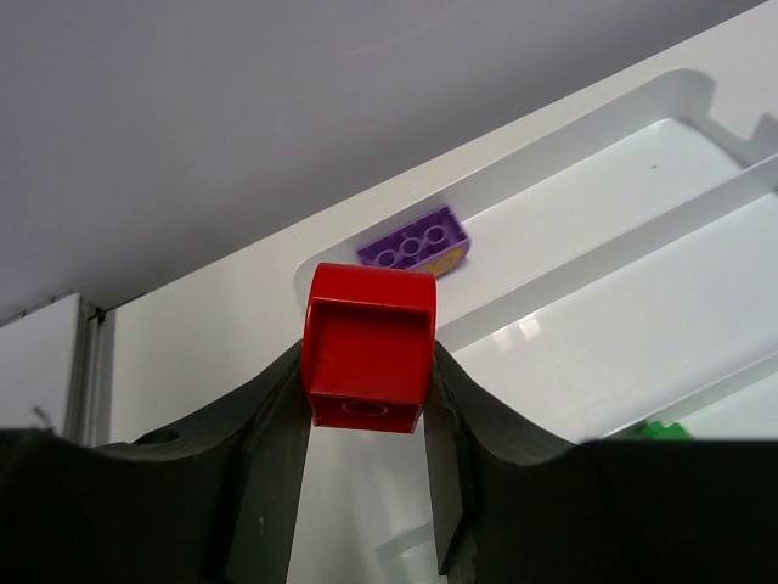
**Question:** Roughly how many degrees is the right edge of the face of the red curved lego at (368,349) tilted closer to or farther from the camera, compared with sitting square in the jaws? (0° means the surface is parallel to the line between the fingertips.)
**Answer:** 3° farther

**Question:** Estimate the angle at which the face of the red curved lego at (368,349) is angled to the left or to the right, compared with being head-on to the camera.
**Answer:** 0°

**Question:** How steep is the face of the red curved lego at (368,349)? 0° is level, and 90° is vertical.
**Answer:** 33°

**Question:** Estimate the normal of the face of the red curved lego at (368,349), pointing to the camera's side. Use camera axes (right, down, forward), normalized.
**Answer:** x=0.05, y=-0.13, z=-0.99

